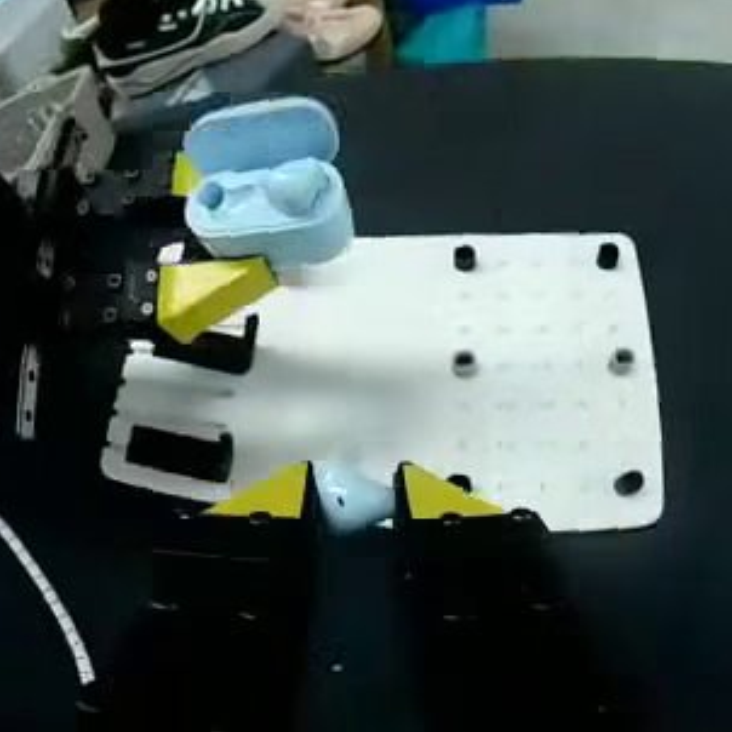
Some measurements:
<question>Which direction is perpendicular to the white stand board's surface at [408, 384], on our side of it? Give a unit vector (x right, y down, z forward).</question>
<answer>x=-0.19, y=-0.36, z=-0.92</answer>
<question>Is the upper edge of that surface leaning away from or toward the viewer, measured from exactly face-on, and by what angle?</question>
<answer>19 deg away</answer>
